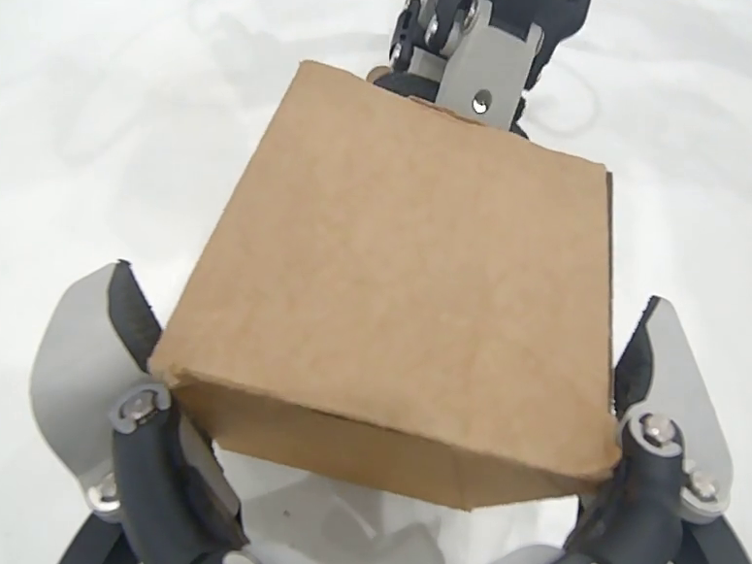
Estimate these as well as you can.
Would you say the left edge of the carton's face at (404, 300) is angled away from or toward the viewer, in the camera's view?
toward
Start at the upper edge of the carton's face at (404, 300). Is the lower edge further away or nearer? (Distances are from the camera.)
nearer
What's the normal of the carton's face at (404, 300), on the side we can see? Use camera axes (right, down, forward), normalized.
(0.17, -0.50, -0.85)
